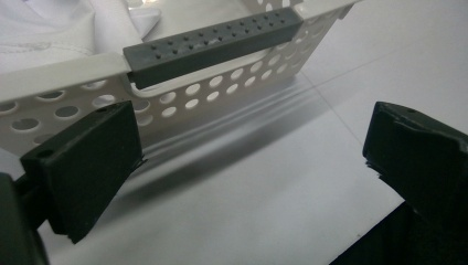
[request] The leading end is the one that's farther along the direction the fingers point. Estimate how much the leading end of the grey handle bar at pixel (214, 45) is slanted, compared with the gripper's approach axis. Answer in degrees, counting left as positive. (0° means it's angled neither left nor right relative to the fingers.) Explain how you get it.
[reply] Ends: right (302, 19); left (127, 71)
Axis, left to right (right, down, forward): x=0.84, y=-0.39, z=0.38
Fingers: x=0.00, y=-0.30, z=0.95
Result: -60
